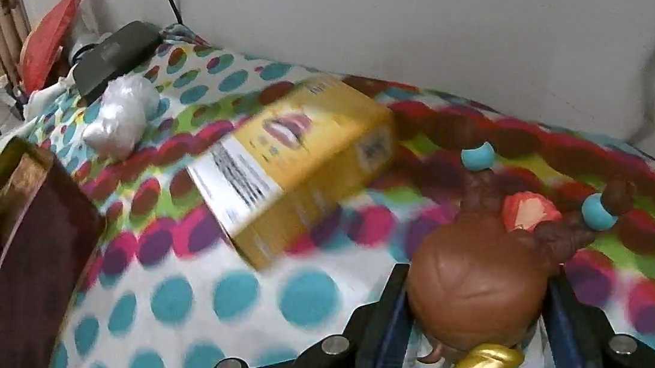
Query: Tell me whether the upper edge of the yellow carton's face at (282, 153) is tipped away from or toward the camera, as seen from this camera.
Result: away
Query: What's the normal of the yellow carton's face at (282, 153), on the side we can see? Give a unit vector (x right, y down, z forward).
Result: [-0.21, -0.63, -0.75]
